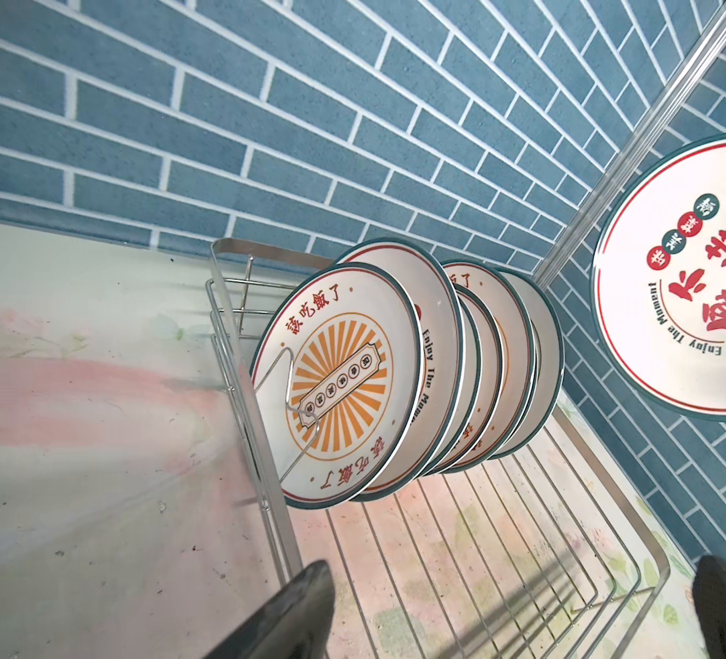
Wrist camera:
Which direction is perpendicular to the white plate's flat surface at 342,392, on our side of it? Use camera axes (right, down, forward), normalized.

(-0.66, -0.29, -0.69)

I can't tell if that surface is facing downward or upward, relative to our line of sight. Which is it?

upward

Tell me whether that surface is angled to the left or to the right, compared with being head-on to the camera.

to the left

